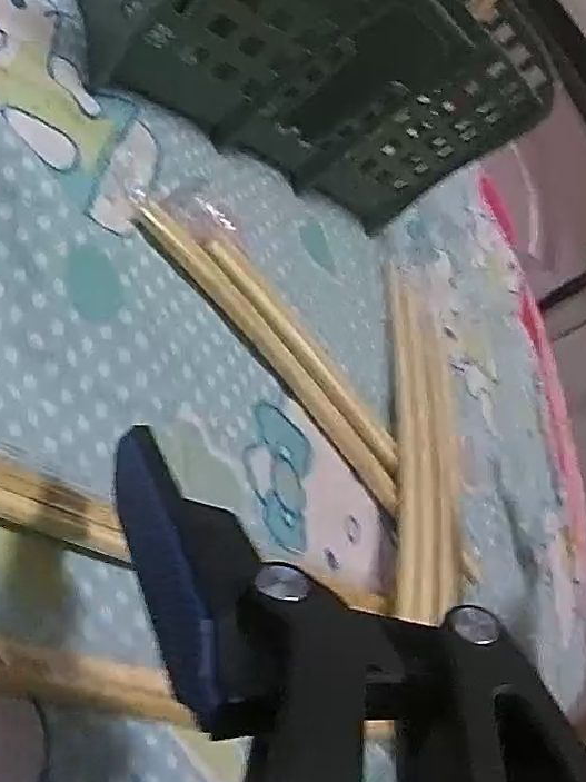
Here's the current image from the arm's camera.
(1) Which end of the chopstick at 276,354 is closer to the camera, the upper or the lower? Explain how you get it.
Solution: Ends: upper 141,206; lower 400,508
Axis, lower to upper (right, down, forward): (-0.60, -0.67, -0.44)
Result: upper
